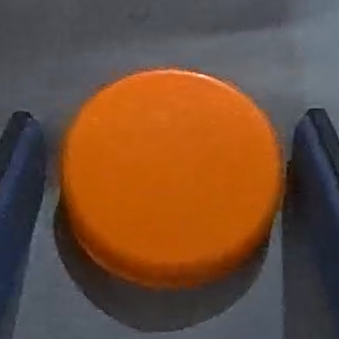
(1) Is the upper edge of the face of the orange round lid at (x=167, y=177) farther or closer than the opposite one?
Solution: farther
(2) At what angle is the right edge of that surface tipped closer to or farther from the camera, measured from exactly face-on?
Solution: 4 deg farther from the camera
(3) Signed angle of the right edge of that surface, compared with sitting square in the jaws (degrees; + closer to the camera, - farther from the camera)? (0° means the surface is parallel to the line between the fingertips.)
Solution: -3
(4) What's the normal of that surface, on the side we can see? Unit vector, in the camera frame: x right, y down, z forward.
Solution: [0.07, -0.31, -0.95]
